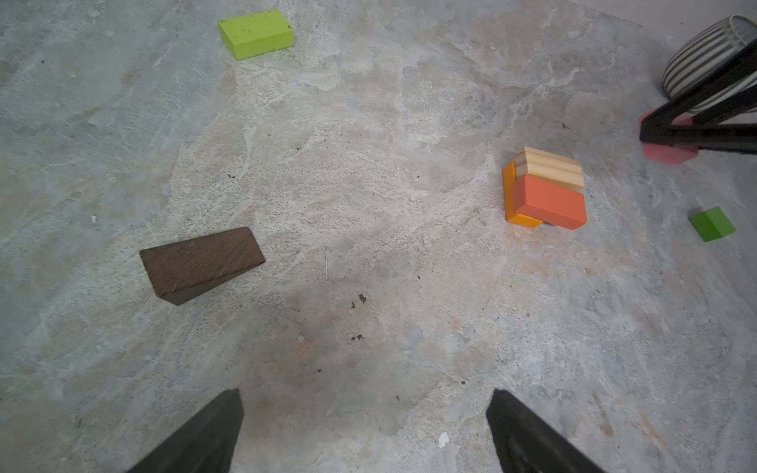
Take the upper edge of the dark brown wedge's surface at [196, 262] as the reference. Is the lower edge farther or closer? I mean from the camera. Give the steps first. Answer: Normal (right, down, forward): x=0.55, y=-0.52, z=-0.66
Result: closer
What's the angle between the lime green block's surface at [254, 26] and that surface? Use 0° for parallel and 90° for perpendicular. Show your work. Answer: Normal (right, down, forward): x=0.25, y=-0.39, z=-0.89
Other normal: x=0.55, y=-0.52, z=-0.66
Result: 23°
